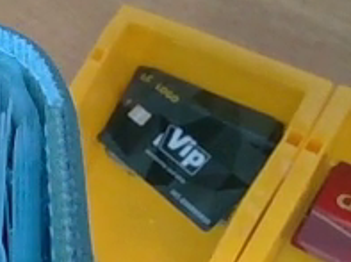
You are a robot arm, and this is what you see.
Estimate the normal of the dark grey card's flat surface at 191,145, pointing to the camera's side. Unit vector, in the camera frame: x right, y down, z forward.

x=-0.06, y=-0.37, z=-0.93

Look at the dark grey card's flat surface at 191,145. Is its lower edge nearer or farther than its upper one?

Nearer

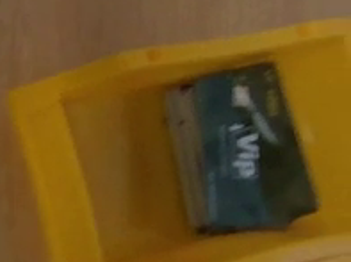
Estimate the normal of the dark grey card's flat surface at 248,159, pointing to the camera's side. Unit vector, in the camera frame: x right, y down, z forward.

x=0.59, y=-0.13, z=-0.80

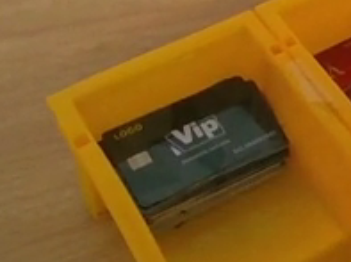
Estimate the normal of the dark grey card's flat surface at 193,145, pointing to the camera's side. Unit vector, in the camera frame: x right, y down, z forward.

x=-0.03, y=-0.49, z=-0.87

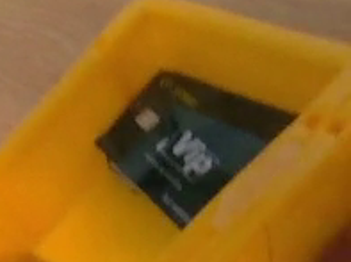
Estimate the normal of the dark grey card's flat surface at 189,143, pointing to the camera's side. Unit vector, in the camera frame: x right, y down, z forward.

x=-0.21, y=-0.54, z=-0.82

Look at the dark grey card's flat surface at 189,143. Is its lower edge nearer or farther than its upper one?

Nearer

